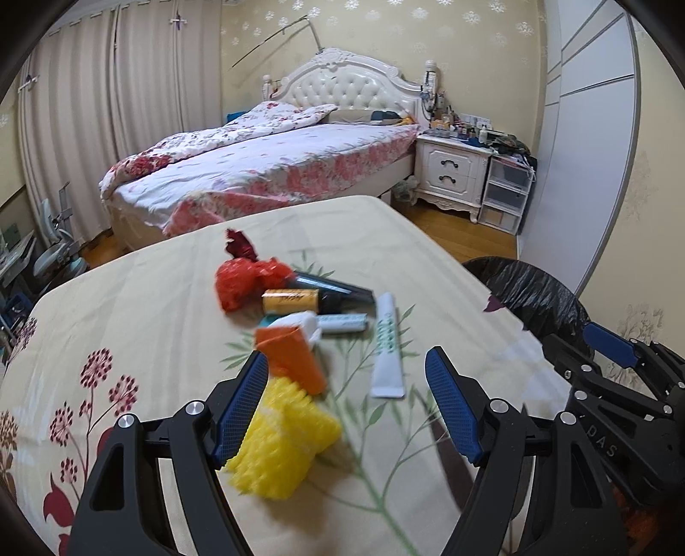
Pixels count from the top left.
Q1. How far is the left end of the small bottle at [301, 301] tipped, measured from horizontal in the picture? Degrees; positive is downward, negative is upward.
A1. 0

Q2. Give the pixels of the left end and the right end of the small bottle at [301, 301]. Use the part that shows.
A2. [262, 301] and [341, 301]

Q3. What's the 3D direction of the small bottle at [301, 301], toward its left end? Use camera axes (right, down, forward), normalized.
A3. (-1.00, 0.00, -0.05)

